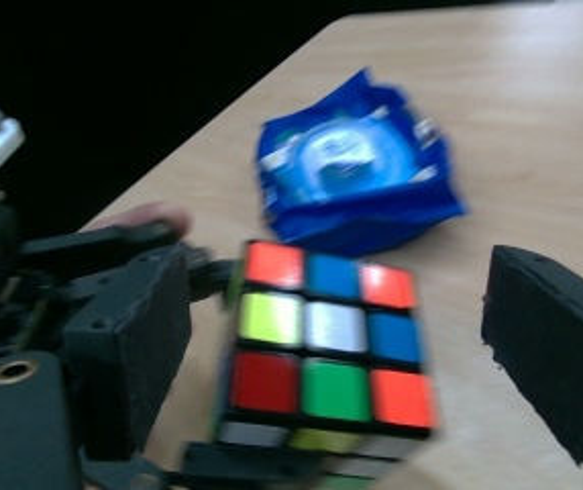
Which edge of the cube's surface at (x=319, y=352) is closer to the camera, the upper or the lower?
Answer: The lower edge
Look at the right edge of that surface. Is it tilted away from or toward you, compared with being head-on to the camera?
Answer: Away from me
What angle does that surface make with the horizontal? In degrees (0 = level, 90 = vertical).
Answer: 34 degrees
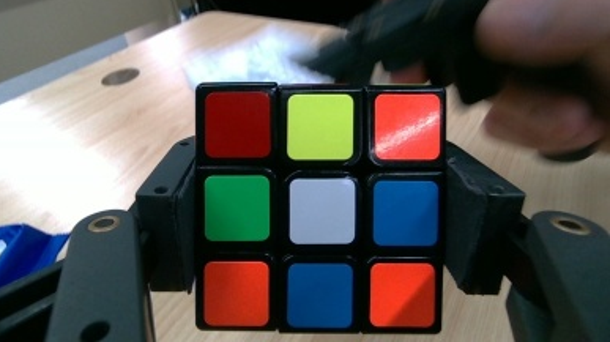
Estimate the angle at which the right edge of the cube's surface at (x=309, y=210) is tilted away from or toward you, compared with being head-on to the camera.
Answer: 4 degrees away from me
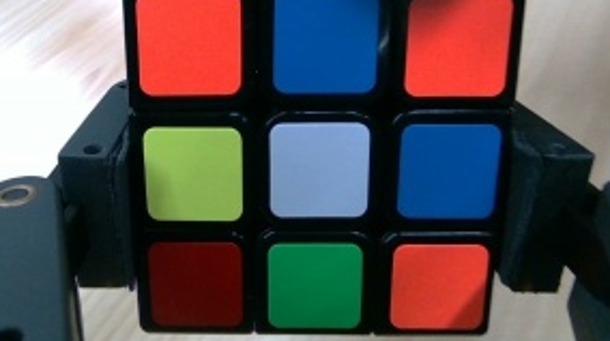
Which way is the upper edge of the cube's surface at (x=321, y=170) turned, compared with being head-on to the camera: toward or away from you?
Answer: Toward me
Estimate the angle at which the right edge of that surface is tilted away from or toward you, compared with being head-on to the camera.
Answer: 5 degrees away from me
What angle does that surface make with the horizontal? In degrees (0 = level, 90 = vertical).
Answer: 61 degrees
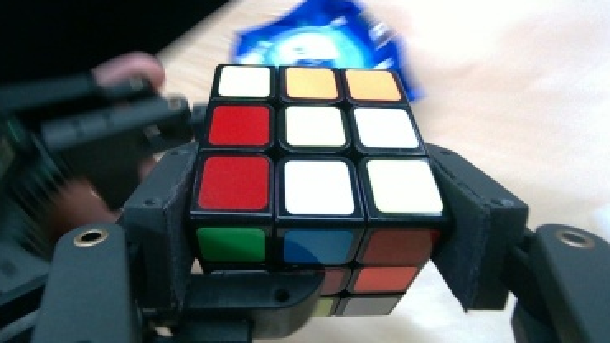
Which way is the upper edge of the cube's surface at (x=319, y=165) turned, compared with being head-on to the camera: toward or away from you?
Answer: Away from me
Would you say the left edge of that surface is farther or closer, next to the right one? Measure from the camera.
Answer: Closer
